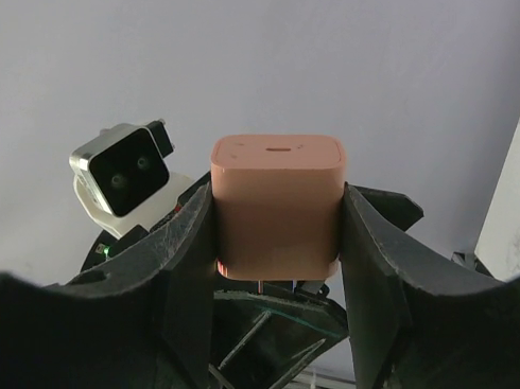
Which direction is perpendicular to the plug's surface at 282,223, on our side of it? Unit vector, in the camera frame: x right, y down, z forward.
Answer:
x=-0.07, y=0.44, z=-0.89
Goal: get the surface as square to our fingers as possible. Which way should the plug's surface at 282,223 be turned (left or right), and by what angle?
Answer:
Turn it 1 degree right
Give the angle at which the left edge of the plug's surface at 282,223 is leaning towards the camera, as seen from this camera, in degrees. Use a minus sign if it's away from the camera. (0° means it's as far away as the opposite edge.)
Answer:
-1
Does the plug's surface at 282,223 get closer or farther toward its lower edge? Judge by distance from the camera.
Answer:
Farther
